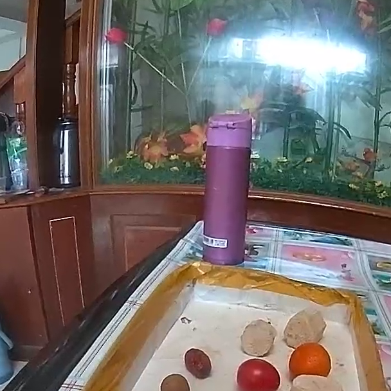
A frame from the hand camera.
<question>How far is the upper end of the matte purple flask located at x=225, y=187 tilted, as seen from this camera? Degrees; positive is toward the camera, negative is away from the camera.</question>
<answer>8</answer>
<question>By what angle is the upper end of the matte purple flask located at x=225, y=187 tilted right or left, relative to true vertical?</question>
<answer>1° left</answer>
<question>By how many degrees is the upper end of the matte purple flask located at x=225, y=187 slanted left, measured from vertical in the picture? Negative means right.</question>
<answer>-1</answer>
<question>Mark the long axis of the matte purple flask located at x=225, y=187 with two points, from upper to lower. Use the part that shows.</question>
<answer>x=227, y=110 and x=223, y=265</answer>
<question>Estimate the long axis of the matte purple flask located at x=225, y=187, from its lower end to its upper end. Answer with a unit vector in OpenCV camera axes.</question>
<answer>[0.00, -0.99, -0.15]</answer>
